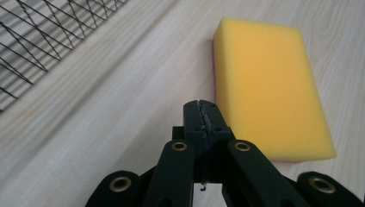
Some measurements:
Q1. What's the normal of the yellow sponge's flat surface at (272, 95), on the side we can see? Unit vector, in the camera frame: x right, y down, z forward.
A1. x=0.15, y=-0.34, z=-0.93

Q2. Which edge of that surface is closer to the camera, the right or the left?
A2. left

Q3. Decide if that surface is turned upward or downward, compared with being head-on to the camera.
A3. up

